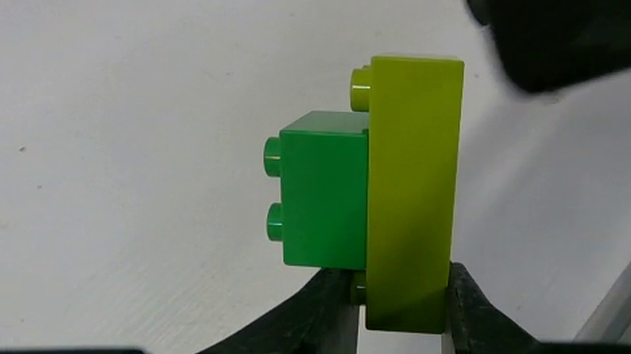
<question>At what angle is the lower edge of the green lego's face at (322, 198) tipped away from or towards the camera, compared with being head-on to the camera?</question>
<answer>13° away</answer>
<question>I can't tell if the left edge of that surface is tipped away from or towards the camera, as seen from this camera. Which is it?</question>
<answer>Away</answer>
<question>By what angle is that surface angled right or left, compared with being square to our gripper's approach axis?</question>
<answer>3° left</answer>
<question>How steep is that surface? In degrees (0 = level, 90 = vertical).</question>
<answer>31°</answer>
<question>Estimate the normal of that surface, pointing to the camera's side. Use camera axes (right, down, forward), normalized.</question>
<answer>x=-0.25, y=0.18, z=-0.95</answer>
